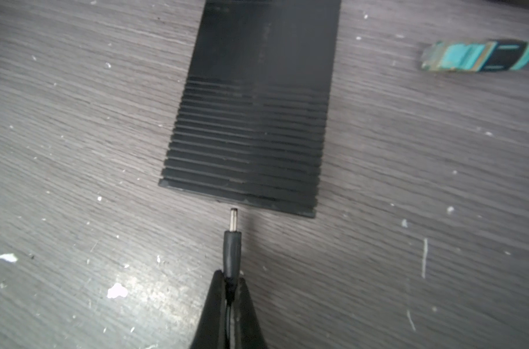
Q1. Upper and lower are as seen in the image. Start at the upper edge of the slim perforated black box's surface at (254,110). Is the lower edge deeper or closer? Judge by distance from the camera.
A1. closer

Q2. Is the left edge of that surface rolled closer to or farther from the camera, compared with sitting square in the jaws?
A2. farther

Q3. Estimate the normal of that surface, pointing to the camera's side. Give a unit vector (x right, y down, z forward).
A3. (-0.01, -0.20, -0.98)

